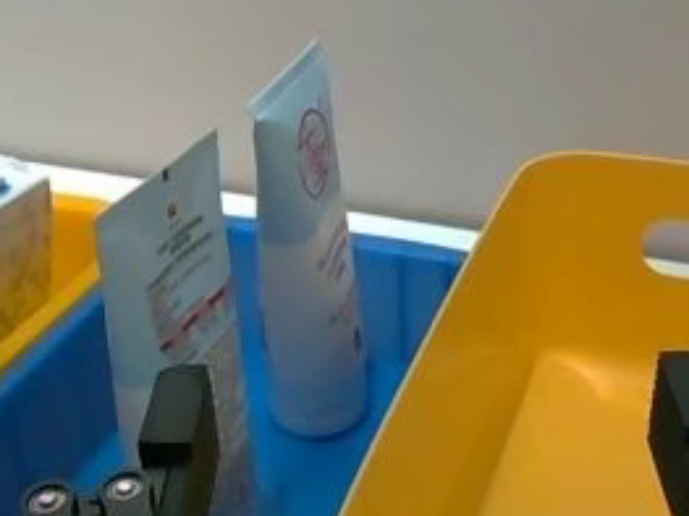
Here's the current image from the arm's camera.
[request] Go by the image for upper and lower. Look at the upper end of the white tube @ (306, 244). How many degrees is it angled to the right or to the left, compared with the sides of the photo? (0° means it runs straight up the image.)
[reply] left by 5 degrees
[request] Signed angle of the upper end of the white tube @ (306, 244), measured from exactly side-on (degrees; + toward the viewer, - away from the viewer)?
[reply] 27
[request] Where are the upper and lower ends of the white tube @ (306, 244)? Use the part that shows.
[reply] (288, 47) and (324, 438)
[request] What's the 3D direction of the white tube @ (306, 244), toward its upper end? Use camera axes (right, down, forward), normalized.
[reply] x=-0.07, y=-0.89, z=-0.45
